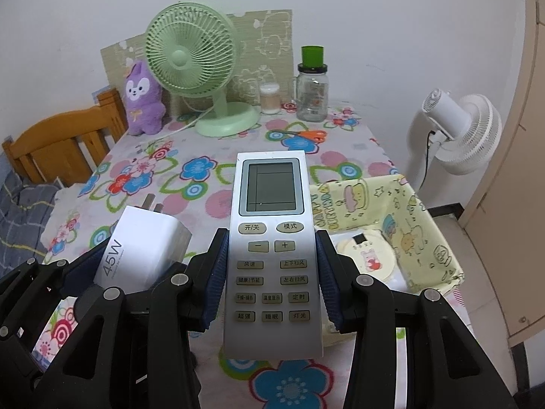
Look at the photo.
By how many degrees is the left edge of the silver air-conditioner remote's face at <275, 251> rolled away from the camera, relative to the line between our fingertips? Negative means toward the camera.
5
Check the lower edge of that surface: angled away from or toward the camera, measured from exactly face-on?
toward the camera
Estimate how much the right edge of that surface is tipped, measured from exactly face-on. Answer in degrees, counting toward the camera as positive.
4
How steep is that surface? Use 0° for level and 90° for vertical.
12 degrees
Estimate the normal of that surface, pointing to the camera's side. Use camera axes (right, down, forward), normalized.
[-0.08, -0.51, -0.86]
